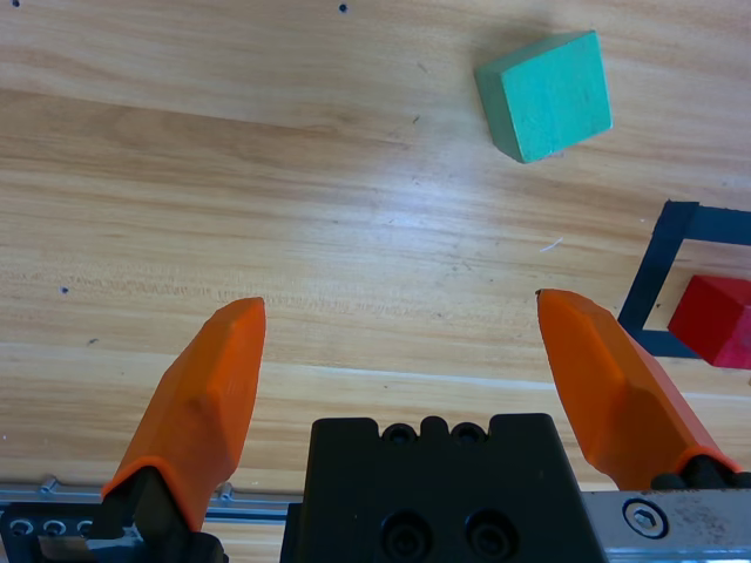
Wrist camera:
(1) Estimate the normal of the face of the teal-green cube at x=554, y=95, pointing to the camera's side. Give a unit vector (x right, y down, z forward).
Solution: (0.07, 0.40, -0.91)
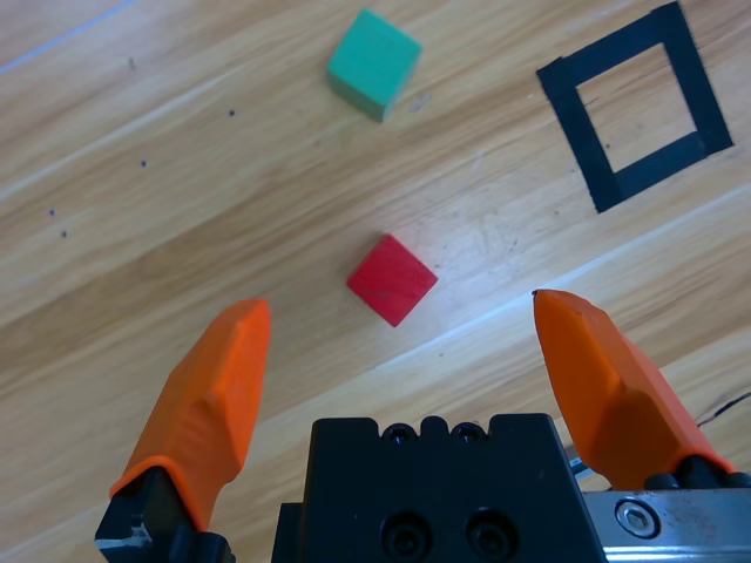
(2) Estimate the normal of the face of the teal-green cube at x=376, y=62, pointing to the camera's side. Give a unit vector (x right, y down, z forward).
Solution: (0.00, 0.09, -1.00)
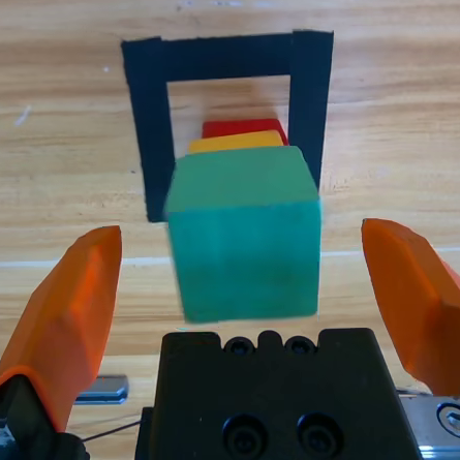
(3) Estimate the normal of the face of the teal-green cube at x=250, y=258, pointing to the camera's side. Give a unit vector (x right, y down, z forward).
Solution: (-0.01, 0.48, -0.88)
